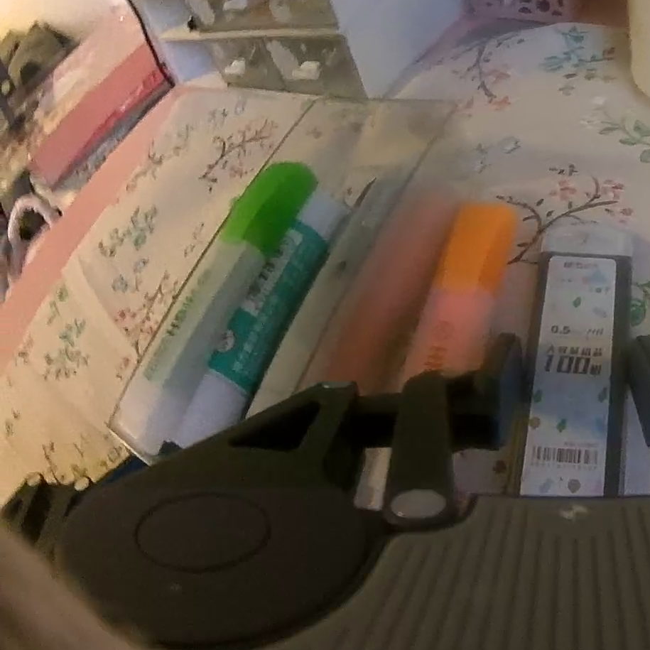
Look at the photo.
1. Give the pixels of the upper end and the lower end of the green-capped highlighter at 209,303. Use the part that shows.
301,162 and 135,453
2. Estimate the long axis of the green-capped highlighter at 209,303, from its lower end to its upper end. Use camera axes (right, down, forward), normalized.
(0.44, -0.84, 0.31)
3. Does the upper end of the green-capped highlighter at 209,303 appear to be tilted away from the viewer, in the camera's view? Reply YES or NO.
YES
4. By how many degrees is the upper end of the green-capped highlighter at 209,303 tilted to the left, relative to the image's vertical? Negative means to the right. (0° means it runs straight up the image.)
-30
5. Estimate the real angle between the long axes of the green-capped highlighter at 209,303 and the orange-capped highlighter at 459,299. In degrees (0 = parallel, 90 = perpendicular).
2 degrees.
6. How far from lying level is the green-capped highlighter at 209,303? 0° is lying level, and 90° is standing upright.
2 degrees.
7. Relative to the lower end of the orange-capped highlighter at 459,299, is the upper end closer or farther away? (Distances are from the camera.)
Farther away.
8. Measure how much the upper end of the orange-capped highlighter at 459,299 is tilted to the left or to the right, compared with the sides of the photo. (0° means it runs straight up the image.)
Right by 20 degrees.
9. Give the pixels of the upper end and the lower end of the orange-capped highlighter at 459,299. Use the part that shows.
496,201 and 425,397
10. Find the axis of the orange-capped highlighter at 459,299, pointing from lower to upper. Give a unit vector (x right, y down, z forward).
(0.42, -0.86, 0.30)
